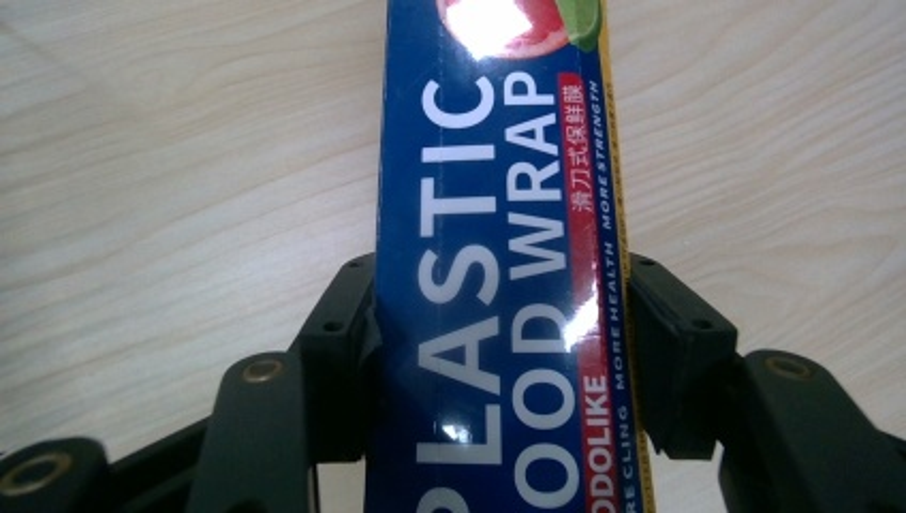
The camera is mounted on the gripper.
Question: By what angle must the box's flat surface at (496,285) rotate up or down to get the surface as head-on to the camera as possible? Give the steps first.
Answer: Normal (right, down, forward): x=-0.08, y=-0.27, z=-0.96
Result: turn it 12° down

